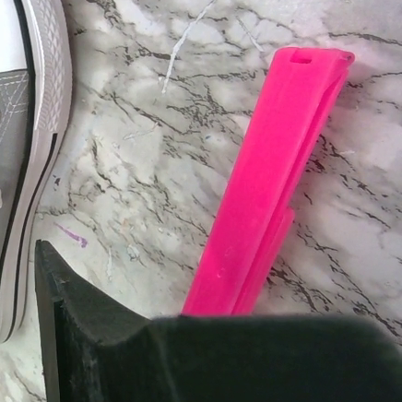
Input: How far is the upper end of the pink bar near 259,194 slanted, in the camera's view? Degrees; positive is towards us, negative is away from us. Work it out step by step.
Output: Ends: upper 313,47; lower 211,325
Axis, lower to upper (right, down, forward): [0.27, -0.92, -0.27]
Result: 14
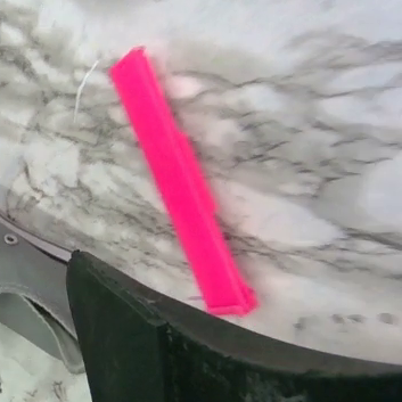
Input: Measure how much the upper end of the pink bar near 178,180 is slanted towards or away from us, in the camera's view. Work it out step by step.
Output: Ends: upper 124,54; lower 236,316
Axis, lower to upper (right, down, forward): [-0.36, -0.93, 0.02]
Result: 4° away
